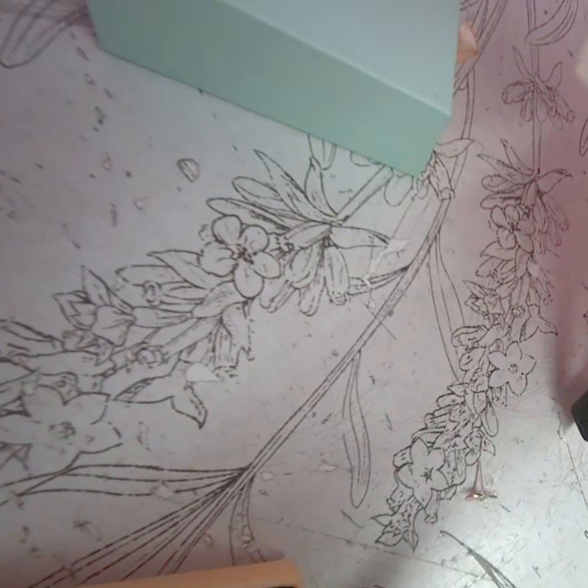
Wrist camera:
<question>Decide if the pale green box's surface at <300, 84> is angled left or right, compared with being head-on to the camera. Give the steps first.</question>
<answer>Normal (right, down, forward): [-0.18, 0.93, -0.31]
Result: left</answer>
